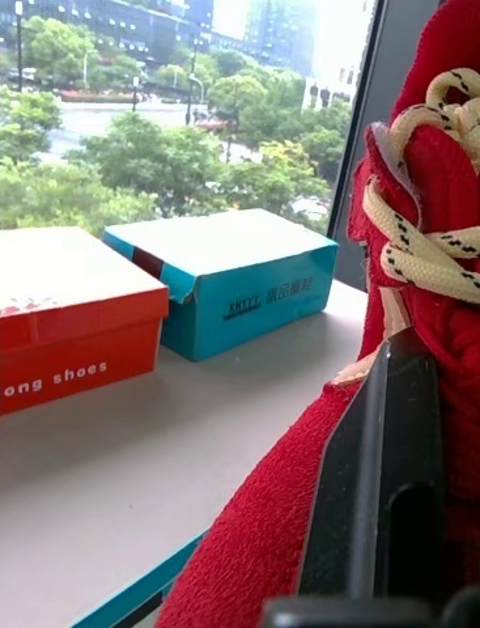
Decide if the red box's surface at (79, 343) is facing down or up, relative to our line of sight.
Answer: Down
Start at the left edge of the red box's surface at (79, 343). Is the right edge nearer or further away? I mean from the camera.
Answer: Further away
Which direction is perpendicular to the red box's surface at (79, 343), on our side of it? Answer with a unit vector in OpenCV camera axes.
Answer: x=0.63, y=0.42, z=-0.65
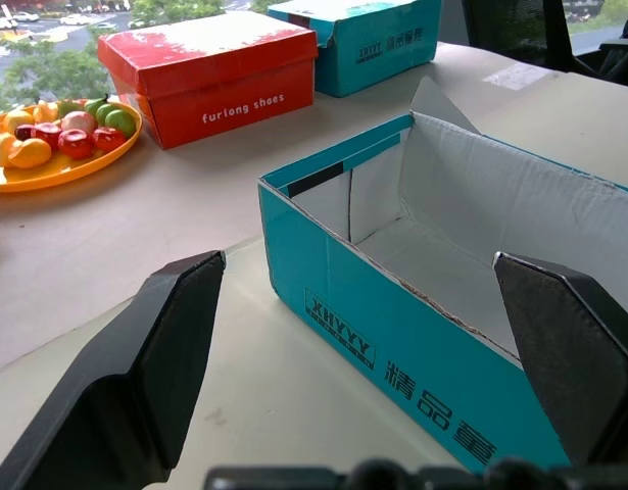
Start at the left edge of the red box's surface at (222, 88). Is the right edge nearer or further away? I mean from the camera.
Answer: Further away
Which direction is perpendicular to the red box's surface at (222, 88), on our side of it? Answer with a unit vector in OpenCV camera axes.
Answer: x=0.56, y=0.53, z=-0.64
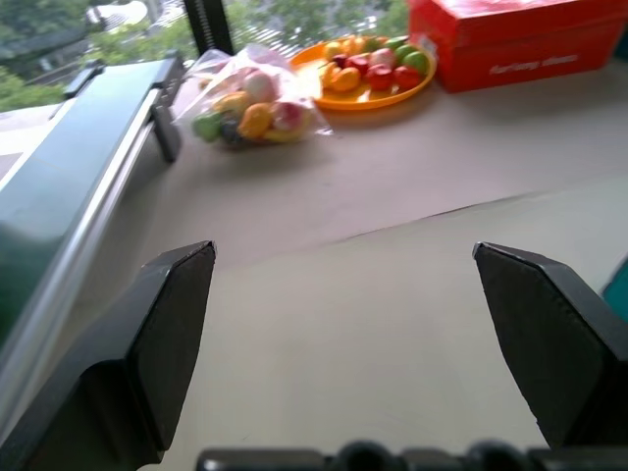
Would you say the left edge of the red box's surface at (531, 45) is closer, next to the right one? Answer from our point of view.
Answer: Yes
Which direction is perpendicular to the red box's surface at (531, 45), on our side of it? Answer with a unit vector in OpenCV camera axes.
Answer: x=0.11, y=0.71, z=-0.70
